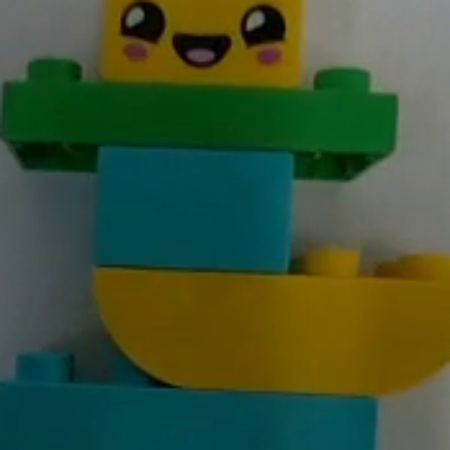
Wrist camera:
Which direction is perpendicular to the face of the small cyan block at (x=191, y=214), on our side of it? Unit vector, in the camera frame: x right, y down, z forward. (0.11, -0.10, -0.99)
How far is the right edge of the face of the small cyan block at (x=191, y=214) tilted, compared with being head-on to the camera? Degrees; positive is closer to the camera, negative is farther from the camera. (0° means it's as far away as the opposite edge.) -4
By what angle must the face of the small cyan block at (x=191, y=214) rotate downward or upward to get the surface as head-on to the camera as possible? Turn it 7° down.
